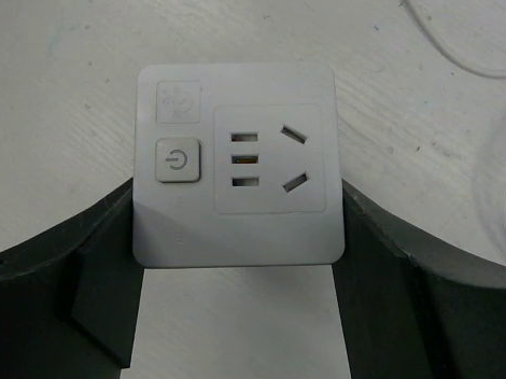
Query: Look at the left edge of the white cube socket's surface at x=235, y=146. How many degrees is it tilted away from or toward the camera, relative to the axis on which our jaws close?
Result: 0°
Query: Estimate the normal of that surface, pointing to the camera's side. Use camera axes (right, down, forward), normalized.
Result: (0.02, 0.01, -1.00)
